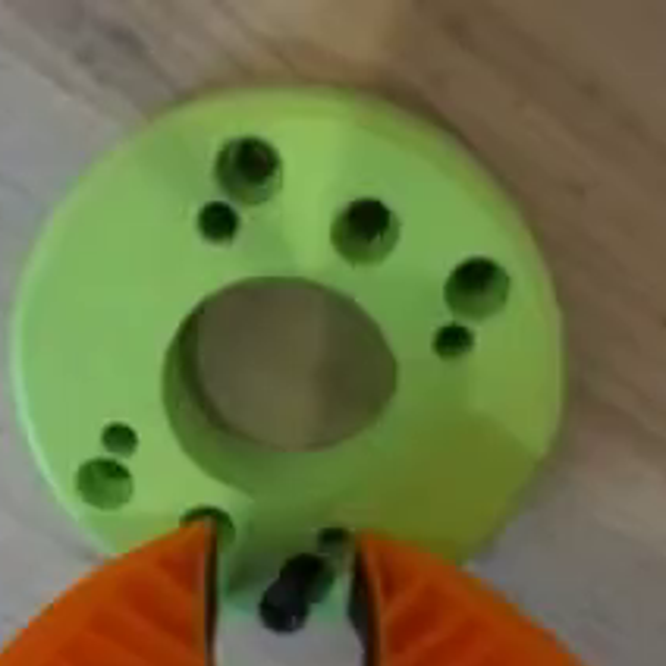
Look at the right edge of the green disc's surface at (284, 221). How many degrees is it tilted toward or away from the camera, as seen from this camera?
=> toward the camera by 3 deg
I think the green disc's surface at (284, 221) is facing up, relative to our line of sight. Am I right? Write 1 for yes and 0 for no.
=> 0
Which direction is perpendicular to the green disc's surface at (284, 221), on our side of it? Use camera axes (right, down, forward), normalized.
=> [-0.01, 0.35, -0.94]
